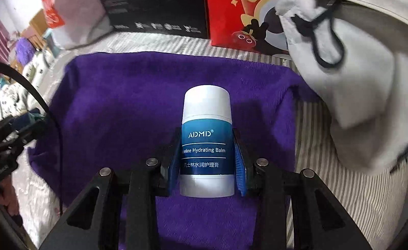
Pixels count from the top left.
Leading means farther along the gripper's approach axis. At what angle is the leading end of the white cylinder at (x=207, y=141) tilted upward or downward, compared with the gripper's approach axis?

46° upward

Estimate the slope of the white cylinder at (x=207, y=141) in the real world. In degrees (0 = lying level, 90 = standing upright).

4°

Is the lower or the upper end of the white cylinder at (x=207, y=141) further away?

the upper end

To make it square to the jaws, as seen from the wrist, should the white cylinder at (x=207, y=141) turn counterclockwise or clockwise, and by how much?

turn it 2° clockwise

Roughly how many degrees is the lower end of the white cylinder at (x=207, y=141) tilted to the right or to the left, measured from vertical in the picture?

1° to the right

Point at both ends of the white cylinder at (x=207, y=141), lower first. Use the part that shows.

(x=208, y=197) and (x=206, y=85)

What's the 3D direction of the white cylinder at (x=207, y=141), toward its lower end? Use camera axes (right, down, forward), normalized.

[0.01, 0.95, -0.30]

